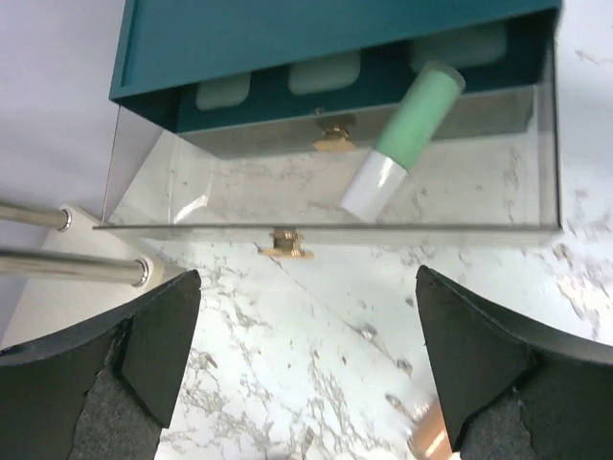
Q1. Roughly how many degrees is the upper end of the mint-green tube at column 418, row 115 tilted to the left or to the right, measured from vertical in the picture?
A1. 32° to the right

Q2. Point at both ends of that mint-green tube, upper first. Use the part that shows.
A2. column 449, row 66 and column 390, row 159

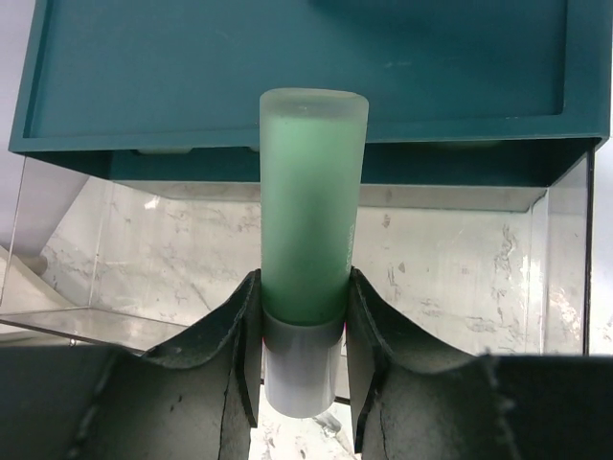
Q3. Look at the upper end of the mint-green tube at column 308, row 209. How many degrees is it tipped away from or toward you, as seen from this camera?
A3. 25° toward me

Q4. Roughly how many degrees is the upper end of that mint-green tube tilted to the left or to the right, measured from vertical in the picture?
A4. 6° to the right

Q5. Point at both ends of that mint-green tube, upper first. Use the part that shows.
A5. column 320, row 89 and column 297, row 325

